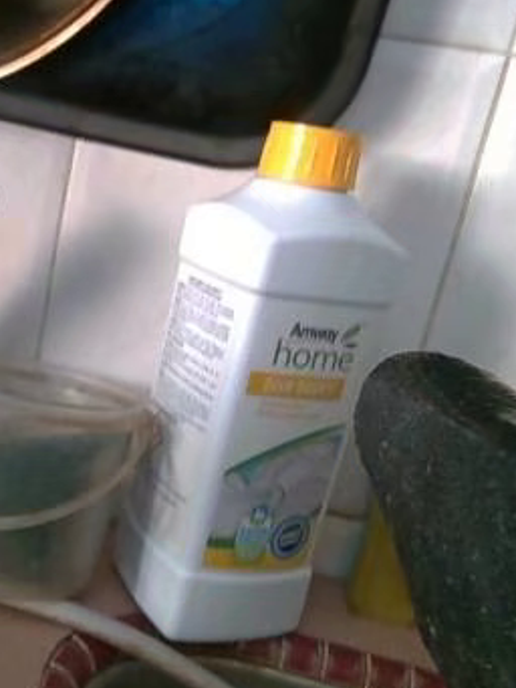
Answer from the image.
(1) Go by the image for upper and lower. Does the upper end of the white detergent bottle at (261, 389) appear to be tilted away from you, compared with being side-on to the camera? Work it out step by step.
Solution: Ends: upper (319, 127); lower (202, 649)
Axis, lower to upper (right, down, forward): (0.20, -0.96, -0.18)
Result: No
